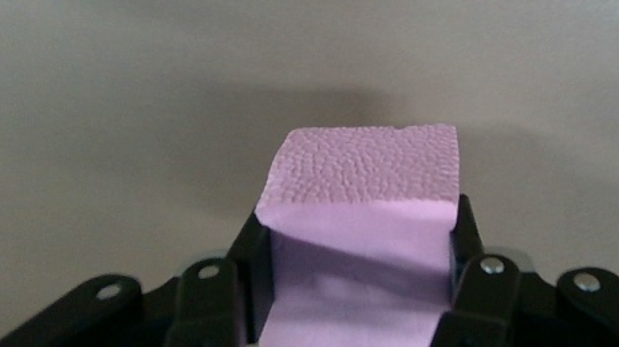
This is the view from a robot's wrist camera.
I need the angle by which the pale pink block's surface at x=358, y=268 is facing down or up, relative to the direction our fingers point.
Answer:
2° down
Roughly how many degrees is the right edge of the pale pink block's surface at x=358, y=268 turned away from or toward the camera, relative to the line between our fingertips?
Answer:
2° toward
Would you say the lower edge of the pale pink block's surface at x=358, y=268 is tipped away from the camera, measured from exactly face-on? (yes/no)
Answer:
yes
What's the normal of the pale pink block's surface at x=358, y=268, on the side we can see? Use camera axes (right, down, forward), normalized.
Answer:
(-0.18, 0.41, -0.89)
